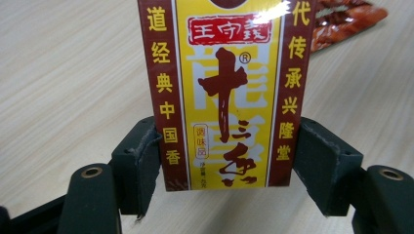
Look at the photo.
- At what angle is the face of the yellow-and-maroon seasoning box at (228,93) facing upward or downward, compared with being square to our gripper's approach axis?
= down by 4 degrees
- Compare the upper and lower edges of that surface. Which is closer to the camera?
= upper
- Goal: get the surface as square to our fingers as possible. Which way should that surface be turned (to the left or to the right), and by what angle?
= 0 degrees
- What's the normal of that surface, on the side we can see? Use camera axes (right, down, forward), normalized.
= (0.00, 0.36, -0.93)
